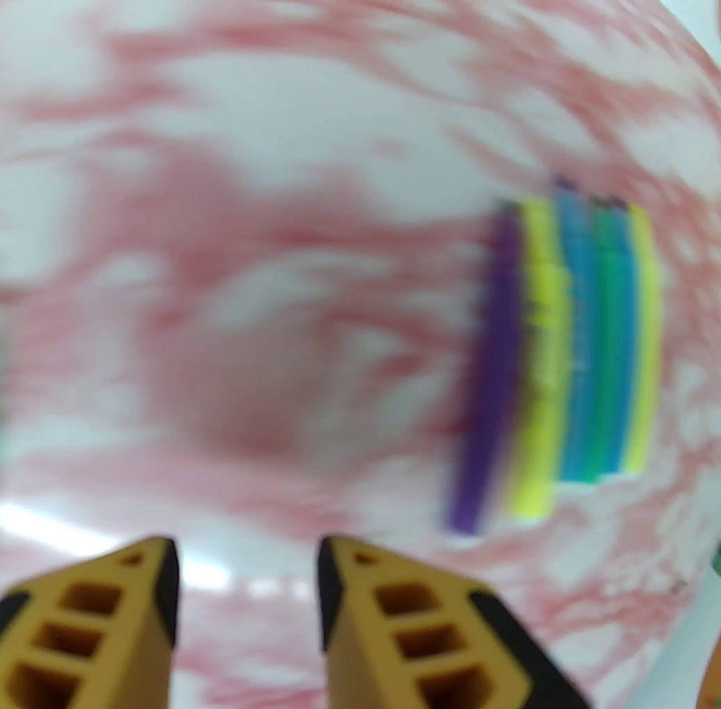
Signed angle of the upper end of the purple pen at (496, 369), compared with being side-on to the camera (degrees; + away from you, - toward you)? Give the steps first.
Ends: upper (507, 203); lower (461, 533)
Axis, lower to upper (right, down, forward): [0.15, -0.99, 0.01]
Result: 1
